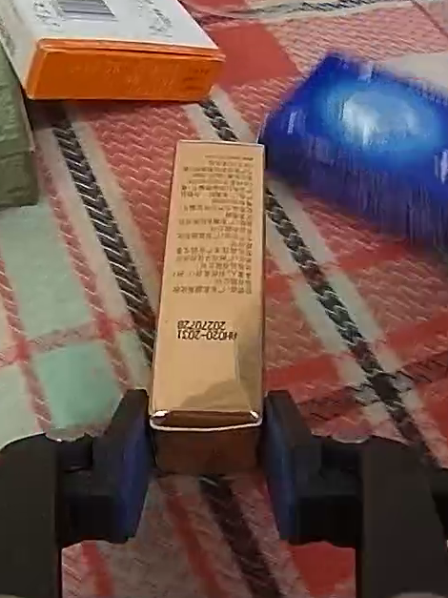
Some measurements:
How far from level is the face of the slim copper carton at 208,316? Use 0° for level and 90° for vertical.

4°

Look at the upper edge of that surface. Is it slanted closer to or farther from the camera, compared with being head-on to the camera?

farther

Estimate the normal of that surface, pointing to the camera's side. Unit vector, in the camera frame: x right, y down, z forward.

(0.02, -0.55, -0.84)

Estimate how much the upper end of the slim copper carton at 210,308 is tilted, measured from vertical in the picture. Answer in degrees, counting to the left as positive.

-2

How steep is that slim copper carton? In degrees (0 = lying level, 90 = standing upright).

0°

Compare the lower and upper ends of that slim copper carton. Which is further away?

upper

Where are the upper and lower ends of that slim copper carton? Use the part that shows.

215,141 and 205,474

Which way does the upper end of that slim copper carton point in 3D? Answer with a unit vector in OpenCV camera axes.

(0.01, -0.84, 0.54)

